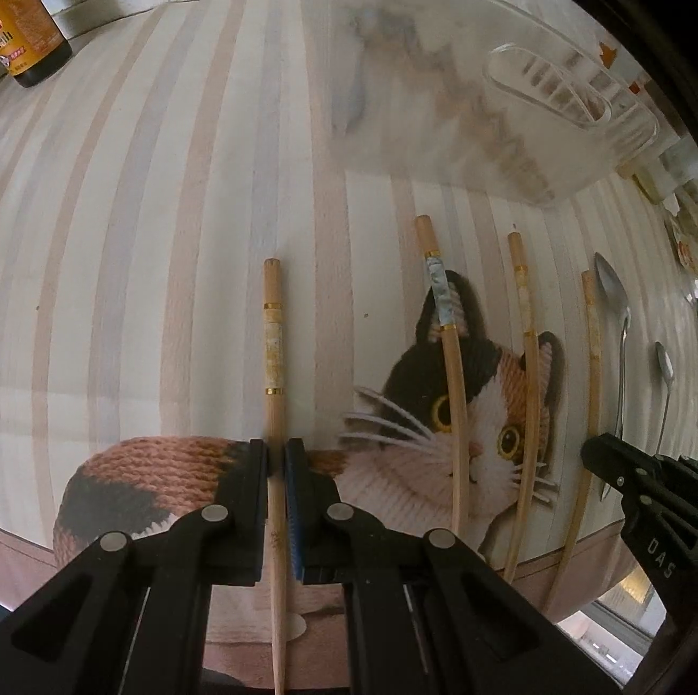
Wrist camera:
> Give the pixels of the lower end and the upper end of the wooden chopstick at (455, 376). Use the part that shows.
(458, 539) and (421, 215)
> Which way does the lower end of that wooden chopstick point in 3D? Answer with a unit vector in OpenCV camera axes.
(0.13, 0.99, -0.11)
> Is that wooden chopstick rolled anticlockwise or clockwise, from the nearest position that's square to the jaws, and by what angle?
7° anticlockwise
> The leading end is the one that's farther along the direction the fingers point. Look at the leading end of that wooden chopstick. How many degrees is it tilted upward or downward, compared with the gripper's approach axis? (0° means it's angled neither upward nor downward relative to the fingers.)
70° up
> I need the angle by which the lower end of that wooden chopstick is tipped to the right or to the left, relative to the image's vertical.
7° right
